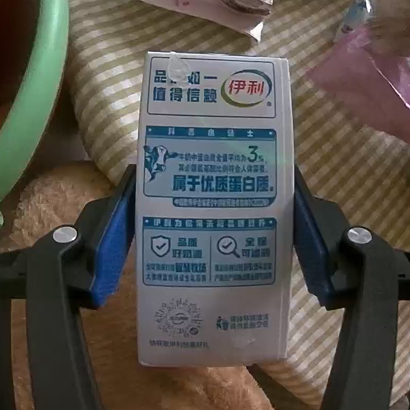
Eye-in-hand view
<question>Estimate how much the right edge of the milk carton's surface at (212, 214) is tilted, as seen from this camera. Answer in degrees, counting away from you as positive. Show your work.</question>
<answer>Normal (right, down, forward): x=0.06, y=0.05, z=-1.00
Result: 5</answer>
